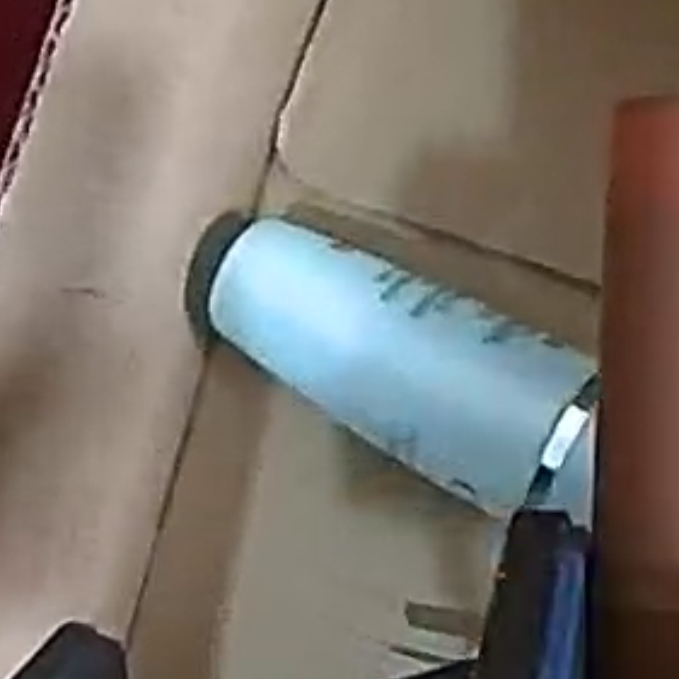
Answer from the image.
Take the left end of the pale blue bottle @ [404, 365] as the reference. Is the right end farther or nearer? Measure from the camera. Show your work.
Ends: right [611, 475]; left [200, 250]
Axis, left to right (right, down, forward): [0.80, 0.44, -0.42]
Result: nearer
